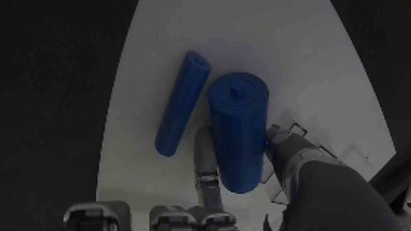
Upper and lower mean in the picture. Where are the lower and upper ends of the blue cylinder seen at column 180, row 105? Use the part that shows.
column 163, row 154 and column 200, row 56
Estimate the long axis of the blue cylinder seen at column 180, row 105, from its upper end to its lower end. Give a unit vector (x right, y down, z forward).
x=-0.44, y=0.77, z=0.45
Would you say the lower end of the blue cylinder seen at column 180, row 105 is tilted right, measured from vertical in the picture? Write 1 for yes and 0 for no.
0
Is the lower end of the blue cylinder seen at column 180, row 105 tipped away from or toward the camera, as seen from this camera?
away
